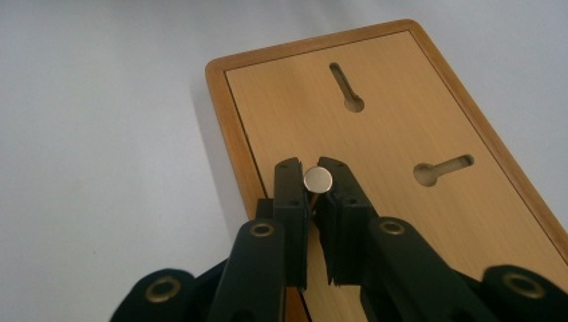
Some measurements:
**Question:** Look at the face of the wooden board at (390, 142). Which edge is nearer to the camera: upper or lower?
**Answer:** The lower edge

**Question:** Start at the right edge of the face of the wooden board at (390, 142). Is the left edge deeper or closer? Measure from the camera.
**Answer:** Closer

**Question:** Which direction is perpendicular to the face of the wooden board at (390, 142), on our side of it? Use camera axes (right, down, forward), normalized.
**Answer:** [0.07, -0.36, -0.93]

